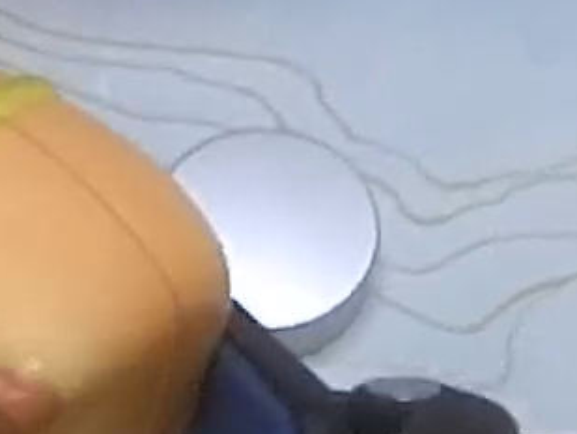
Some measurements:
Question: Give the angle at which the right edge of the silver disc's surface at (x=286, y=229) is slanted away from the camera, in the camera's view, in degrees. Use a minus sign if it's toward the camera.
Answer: 4

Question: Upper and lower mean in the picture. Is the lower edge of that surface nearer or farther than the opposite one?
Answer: nearer

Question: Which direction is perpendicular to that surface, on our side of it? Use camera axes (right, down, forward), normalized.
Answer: x=0.07, y=-0.50, z=-0.86

